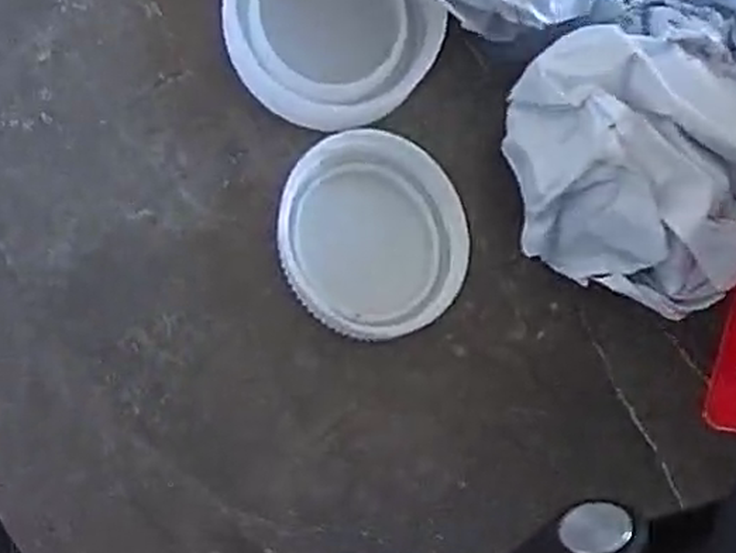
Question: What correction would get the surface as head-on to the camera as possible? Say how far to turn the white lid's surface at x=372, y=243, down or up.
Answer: turn it 12° down

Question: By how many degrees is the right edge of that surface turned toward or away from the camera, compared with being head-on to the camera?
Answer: 12° away

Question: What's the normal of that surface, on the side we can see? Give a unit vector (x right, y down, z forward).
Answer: x=0.20, y=-0.18, z=-0.96

